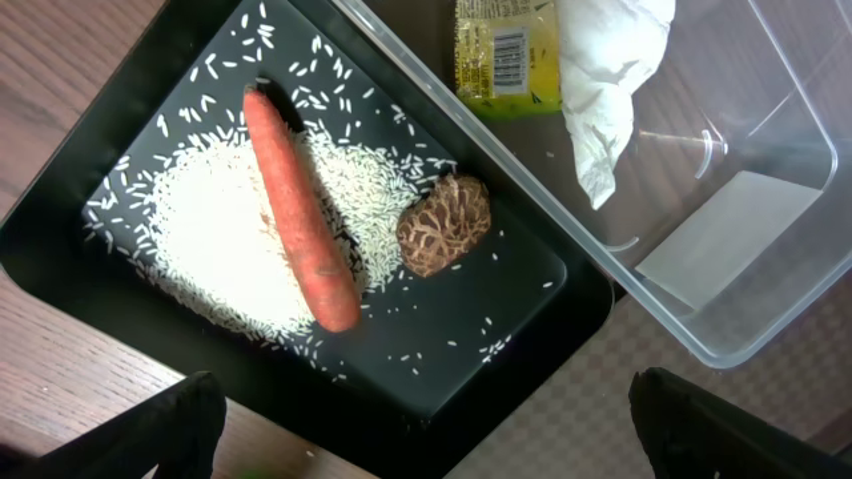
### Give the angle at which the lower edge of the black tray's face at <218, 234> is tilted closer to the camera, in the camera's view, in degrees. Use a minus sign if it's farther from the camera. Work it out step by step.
Normal (right, down, forward): (0.18, 0.34, -0.92)
Result: -20

